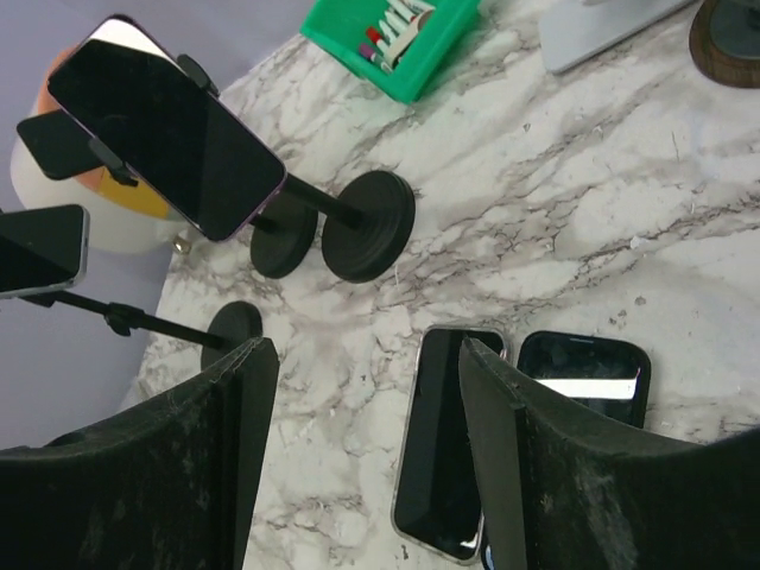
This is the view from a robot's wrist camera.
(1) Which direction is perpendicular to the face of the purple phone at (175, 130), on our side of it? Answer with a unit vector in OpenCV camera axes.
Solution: x=0.14, y=0.05, z=-0.99
